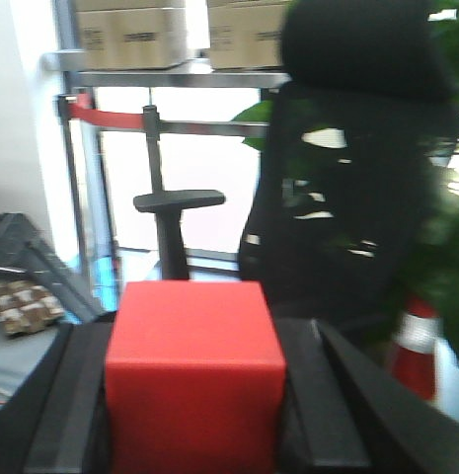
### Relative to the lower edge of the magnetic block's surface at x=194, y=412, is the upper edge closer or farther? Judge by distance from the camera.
closer

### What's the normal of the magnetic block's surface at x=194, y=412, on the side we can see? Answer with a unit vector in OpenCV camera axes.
(0.07, 0.34, -0.94)

